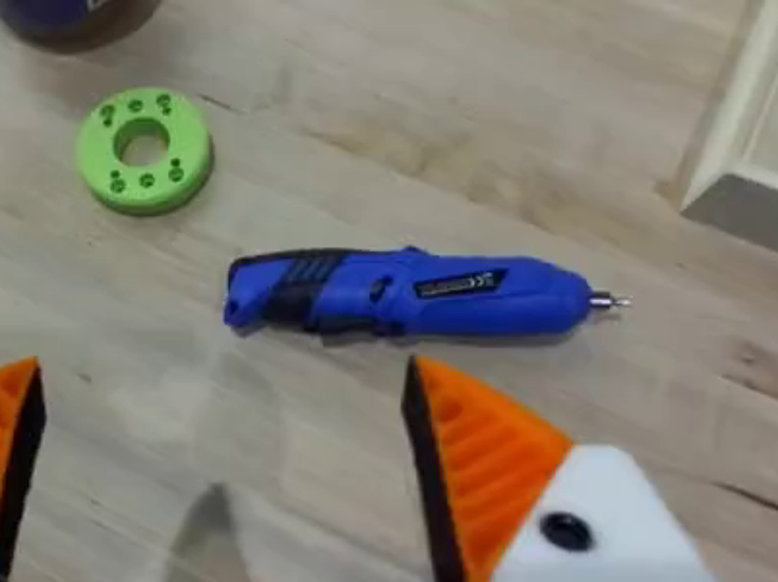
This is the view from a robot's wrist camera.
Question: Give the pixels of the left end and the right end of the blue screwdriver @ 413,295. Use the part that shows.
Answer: 226,285 and 629,305

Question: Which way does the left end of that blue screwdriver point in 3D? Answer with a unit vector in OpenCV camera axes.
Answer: (-1.00, -0.06, -0.08)

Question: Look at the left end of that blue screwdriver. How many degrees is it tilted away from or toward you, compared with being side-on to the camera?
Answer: 7° toward me

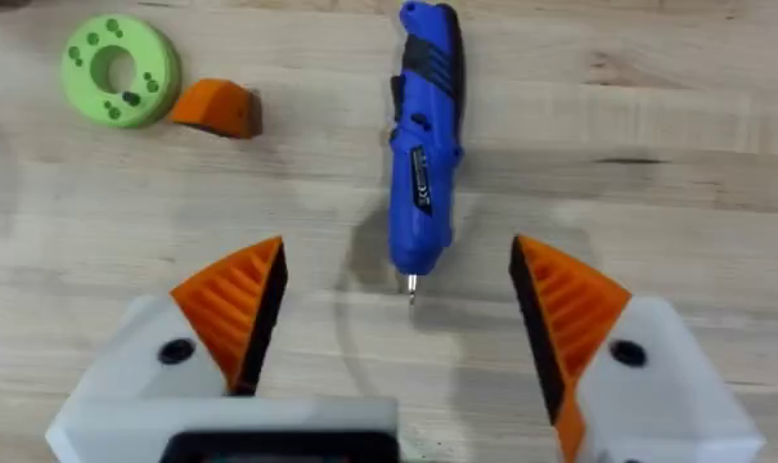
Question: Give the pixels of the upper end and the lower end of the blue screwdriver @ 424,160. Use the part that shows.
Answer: 437,2 and 412,305

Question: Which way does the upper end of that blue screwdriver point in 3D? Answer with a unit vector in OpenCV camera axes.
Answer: (0.08, -1.00, -0.03)

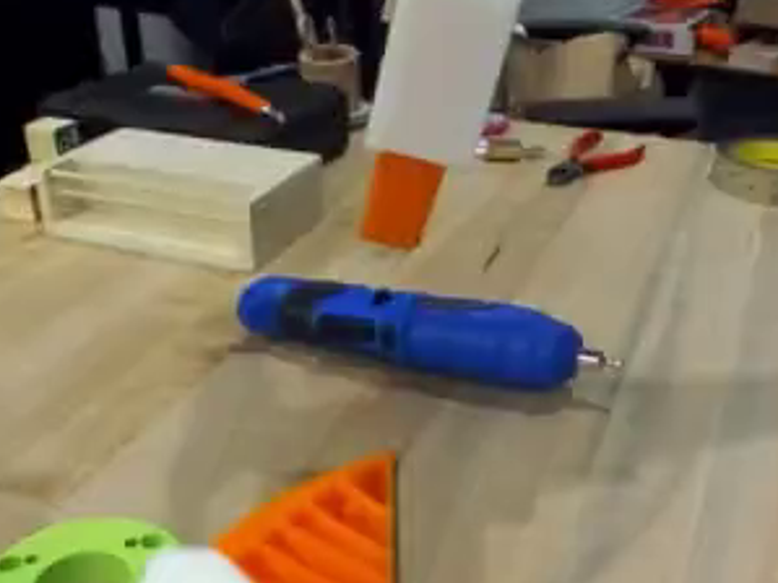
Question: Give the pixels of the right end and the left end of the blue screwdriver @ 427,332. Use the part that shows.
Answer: 618,366 and 239,297

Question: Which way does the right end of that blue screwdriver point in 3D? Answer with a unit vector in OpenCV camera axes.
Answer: (0.92, 0.15, -0.37)

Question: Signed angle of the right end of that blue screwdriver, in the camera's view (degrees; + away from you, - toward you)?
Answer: -20

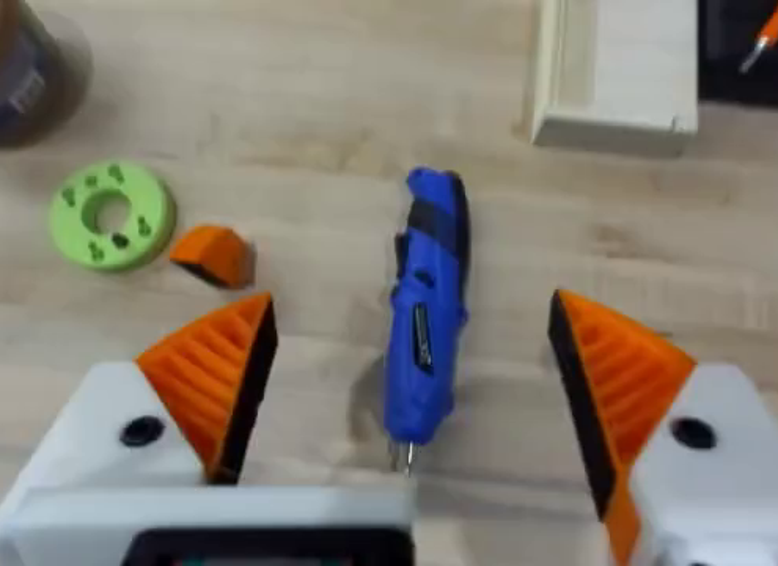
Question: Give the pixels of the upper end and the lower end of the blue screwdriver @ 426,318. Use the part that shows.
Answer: 440,170 and 411,473

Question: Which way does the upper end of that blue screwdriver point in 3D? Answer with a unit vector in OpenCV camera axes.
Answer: (0.11, -0.96, 0.27)

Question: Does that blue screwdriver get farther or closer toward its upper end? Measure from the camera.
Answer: farther

